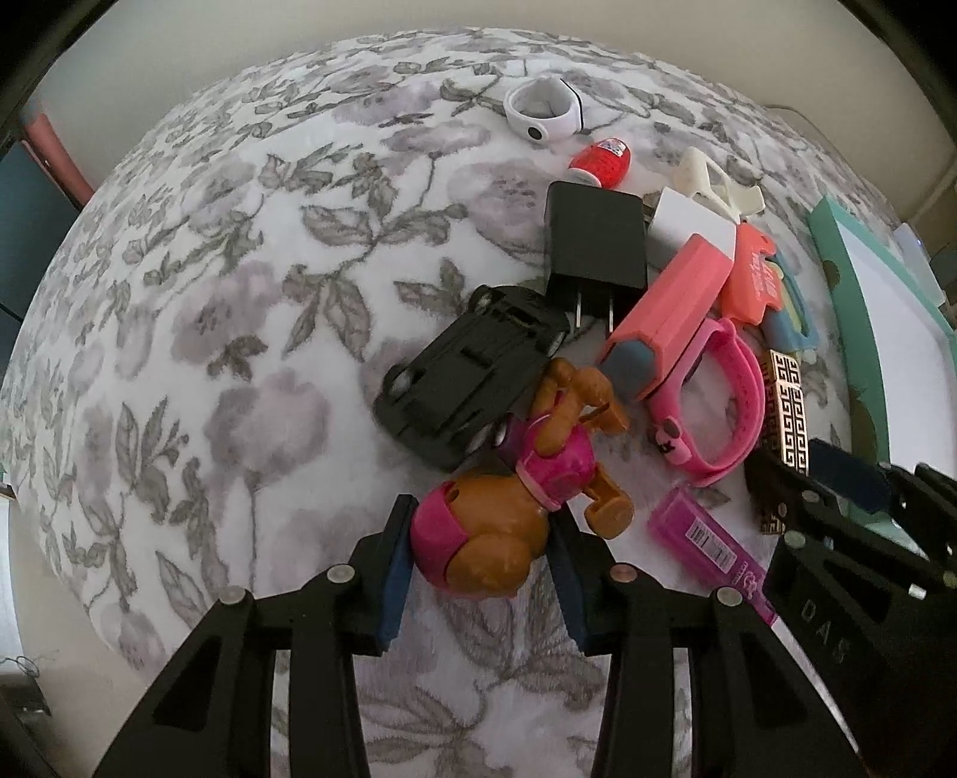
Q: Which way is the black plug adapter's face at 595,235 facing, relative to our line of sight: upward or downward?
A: Upward.
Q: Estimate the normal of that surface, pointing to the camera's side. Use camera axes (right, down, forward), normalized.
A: x=-0.07, y=-0.25, z=-0.97
